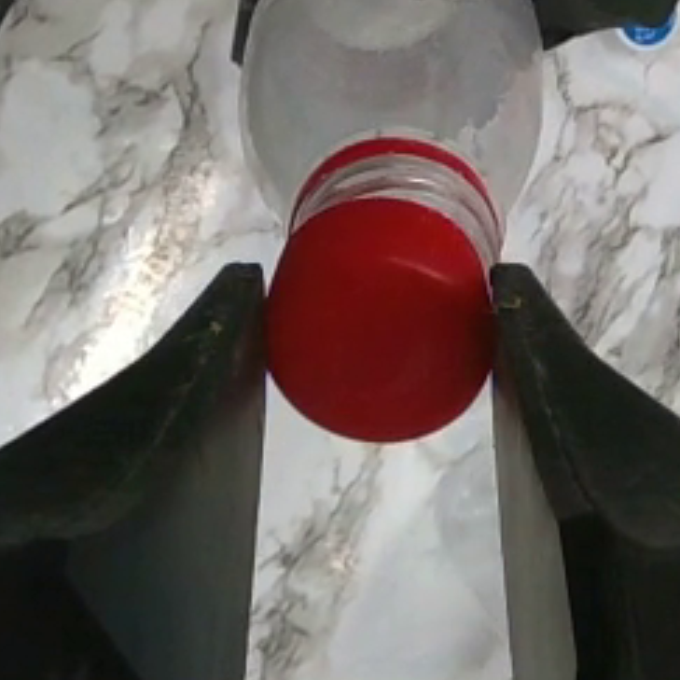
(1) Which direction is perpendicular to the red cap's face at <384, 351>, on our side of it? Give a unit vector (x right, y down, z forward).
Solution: [-0.02, 0.49, -0.87]
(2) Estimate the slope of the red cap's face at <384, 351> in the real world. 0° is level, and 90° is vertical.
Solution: 16°.
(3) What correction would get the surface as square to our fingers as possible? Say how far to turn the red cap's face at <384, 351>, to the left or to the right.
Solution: Turn it left by 3°.
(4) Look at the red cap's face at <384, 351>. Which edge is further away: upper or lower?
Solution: Lower.
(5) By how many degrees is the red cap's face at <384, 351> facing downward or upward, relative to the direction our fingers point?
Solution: Up by 31°.
